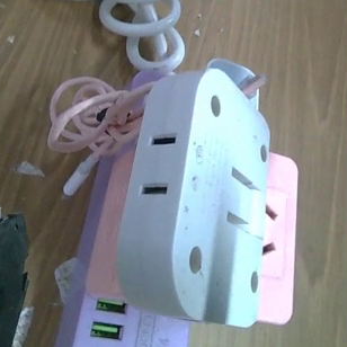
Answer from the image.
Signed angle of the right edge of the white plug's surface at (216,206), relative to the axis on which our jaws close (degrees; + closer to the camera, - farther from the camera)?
-60
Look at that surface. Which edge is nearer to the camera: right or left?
left
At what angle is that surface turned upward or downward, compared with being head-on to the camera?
0 deg
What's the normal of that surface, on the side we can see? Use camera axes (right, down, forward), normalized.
[0.84, -0.03, -0.55]
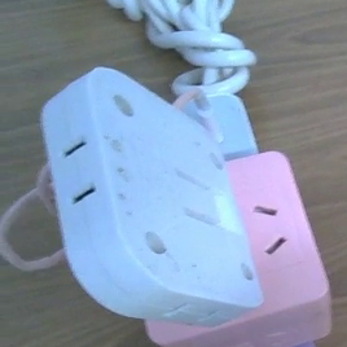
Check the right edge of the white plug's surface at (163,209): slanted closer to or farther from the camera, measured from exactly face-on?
farther
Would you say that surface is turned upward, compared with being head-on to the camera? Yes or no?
yes
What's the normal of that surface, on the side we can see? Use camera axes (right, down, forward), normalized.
[0.74, -0.48, -0.48]
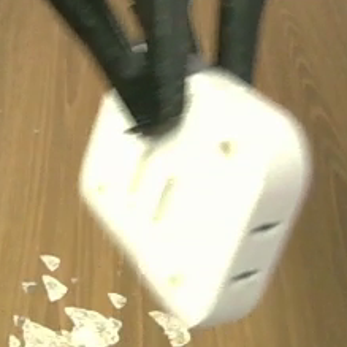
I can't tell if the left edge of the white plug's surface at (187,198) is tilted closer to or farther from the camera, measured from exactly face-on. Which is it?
farther
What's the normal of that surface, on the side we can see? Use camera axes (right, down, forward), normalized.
[-0.73, 0.00, -0.68]
